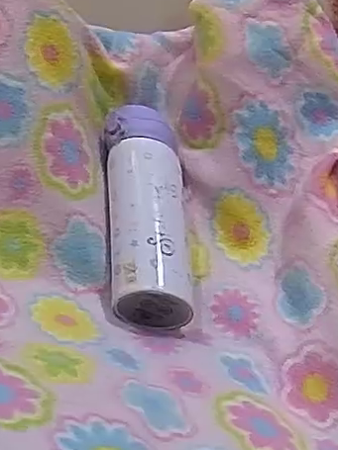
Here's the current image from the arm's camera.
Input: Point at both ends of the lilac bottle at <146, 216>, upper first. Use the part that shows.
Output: <133, 105> and <151, 329>
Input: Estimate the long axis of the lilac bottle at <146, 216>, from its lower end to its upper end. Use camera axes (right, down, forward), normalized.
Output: (-0.02, -0.83, 0.56)
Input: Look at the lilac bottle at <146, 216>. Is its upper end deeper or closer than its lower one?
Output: deeper
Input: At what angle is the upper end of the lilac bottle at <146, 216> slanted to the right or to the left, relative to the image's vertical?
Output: 5 degrees left
